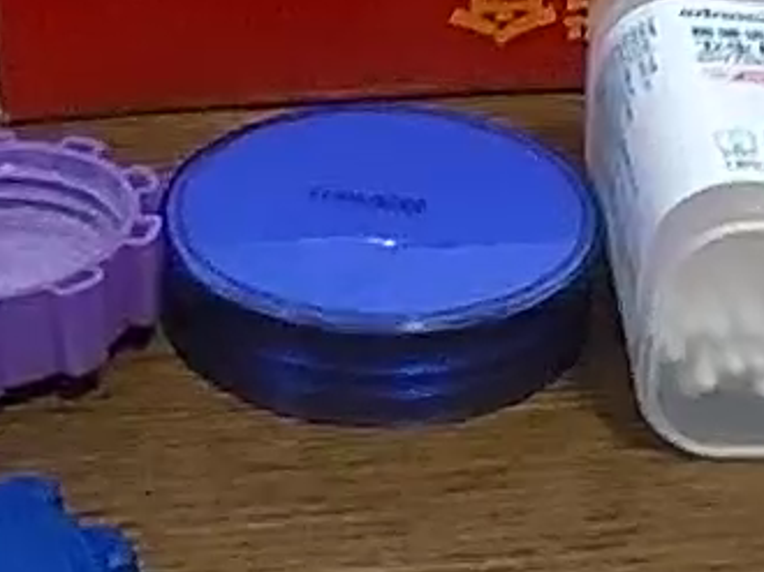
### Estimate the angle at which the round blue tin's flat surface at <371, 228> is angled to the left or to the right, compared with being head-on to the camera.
0 degrees.

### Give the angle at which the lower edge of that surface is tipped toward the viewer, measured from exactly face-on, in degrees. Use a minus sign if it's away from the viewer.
58

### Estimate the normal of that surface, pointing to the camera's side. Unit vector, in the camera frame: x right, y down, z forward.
[0.01, -0.83, -0.56]

